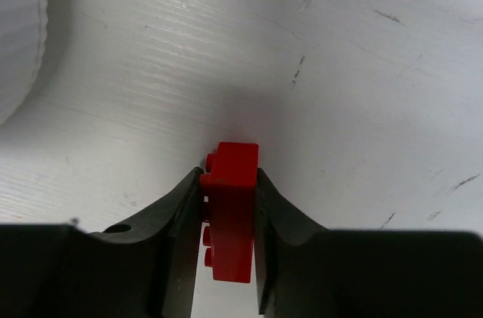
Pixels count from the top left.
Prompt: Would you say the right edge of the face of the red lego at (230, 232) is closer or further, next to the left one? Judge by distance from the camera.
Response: closer

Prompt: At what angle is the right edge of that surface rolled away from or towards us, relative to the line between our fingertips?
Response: towards by 4 degrees

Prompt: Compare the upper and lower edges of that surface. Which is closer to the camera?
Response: upper

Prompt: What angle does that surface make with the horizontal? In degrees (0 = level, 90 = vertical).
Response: 2 degrees

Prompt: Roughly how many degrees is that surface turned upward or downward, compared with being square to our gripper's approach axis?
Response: up by 20 degrees

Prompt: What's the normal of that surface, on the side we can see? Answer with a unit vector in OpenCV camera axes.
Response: (-0.08, 0.57, -0.82)

